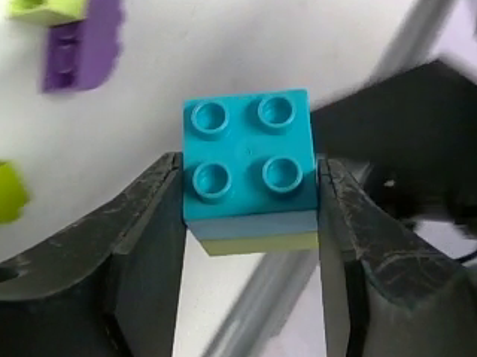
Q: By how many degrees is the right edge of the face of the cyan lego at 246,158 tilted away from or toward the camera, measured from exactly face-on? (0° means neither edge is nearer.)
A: 7° toward the camera
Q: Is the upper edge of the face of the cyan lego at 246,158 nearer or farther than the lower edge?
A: farther
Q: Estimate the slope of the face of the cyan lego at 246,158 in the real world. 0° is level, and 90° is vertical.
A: 59°
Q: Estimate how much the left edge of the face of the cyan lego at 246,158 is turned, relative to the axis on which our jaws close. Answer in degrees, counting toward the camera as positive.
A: -3
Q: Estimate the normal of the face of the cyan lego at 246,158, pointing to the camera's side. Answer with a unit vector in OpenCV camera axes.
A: x=-0.12, y=-0.32, z=-0.94
